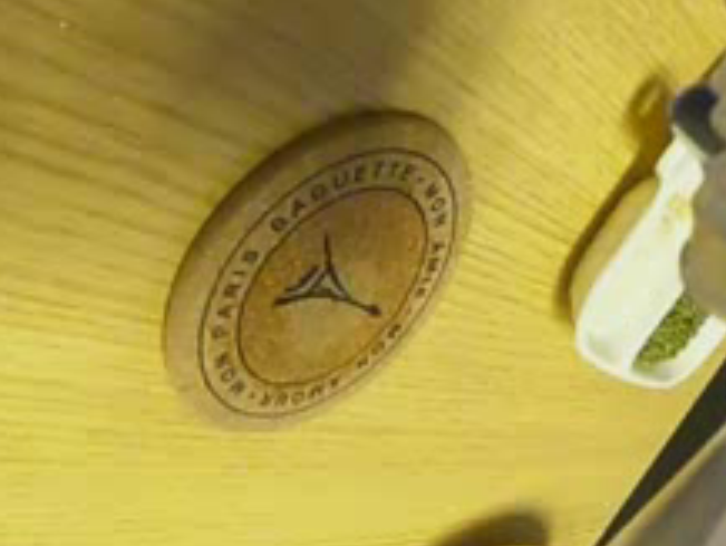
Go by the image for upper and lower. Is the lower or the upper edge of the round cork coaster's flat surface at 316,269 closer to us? the upper edge
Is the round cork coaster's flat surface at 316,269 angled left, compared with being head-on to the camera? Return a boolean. false
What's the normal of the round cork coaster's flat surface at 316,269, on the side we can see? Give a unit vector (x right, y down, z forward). x=0.66, y=0.46, z=-0.59
